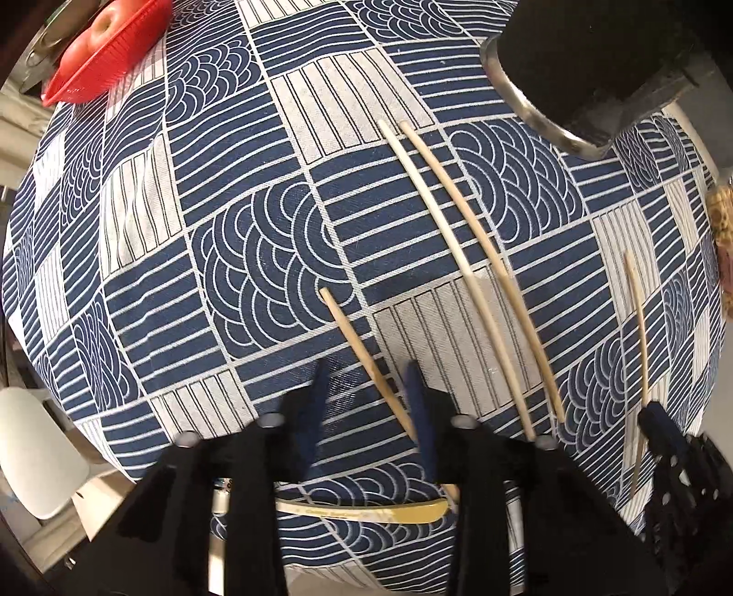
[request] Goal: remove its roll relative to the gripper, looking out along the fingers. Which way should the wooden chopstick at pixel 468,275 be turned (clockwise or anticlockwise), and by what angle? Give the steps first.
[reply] Ends: upper 378,119; lower 531,441
Axis, lower to upper (right, down, forward): x=-0.45, y=-0.89, z=-0.02
Fingers: x=-0.02, y=-0.26, z=0.96
Result: Turn it clockwise by 28°
